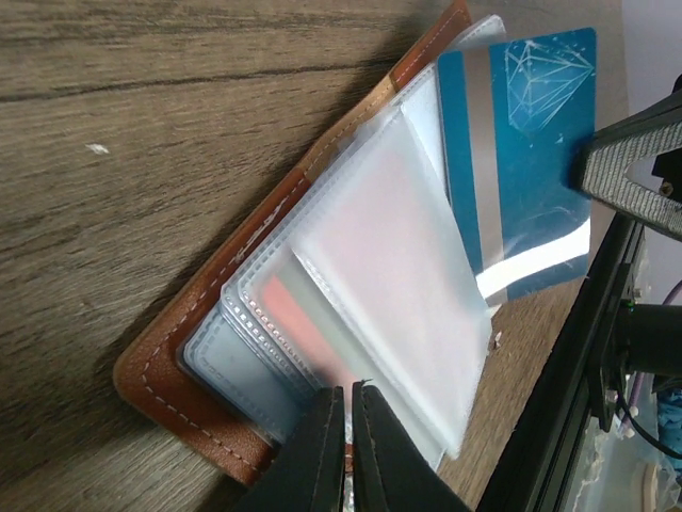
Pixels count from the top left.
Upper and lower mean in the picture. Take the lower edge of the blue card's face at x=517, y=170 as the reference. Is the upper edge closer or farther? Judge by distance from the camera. closer
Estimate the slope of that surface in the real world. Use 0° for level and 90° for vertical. 39°
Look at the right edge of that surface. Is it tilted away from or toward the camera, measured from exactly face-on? away from the camera
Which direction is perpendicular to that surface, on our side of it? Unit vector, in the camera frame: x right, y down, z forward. x=0.22, y=0.31, z=-0.93
